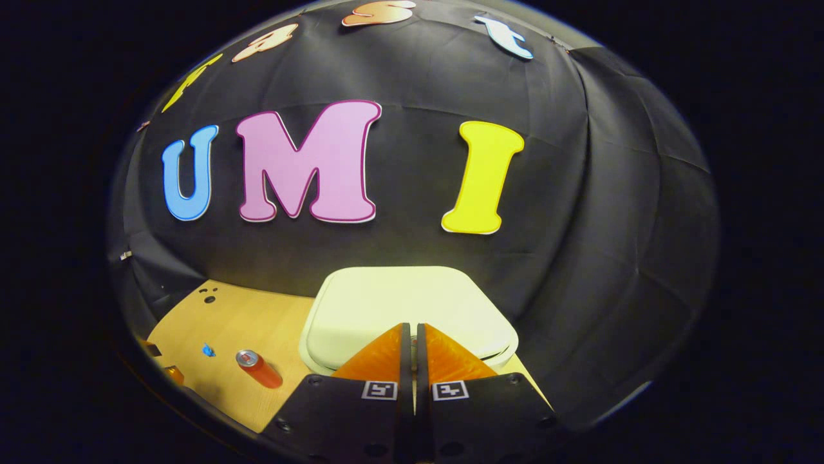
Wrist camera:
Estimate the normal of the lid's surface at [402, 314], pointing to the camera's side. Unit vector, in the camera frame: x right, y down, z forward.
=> [0.04, -0.97, -0.26]
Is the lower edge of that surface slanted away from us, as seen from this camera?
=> no
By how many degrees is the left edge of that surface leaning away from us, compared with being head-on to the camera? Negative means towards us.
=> -1
